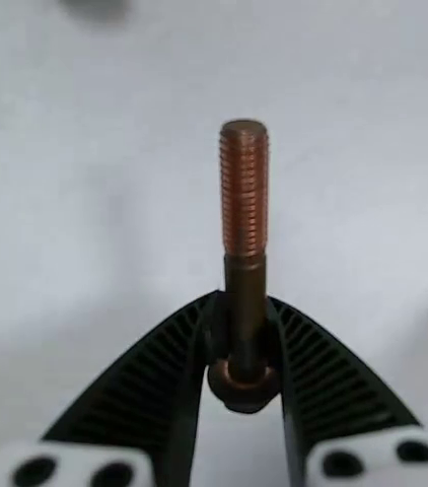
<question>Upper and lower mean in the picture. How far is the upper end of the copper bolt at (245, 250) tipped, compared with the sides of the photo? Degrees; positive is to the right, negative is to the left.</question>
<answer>0</answer>
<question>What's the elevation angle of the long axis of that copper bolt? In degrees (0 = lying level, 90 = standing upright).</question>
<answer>8 degrees</answer>
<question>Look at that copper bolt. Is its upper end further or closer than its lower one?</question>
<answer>closer</answer>
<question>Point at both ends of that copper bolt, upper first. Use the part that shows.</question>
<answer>(245, 120) and (246, 382)</answer>
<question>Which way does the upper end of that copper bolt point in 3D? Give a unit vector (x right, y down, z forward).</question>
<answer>[-0.04, -0.84, -0.55]</answer>
